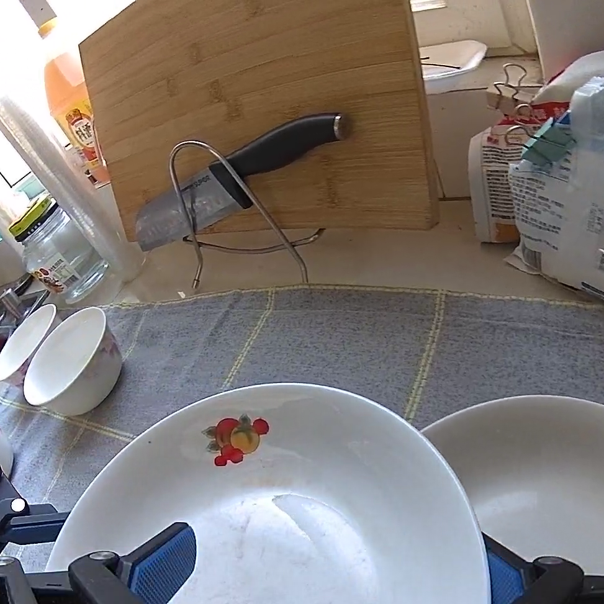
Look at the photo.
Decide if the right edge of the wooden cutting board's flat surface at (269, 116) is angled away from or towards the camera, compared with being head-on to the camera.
towards the camera
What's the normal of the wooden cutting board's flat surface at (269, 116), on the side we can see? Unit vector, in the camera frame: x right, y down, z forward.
x=-0.57, y=0.40, z=-0.72
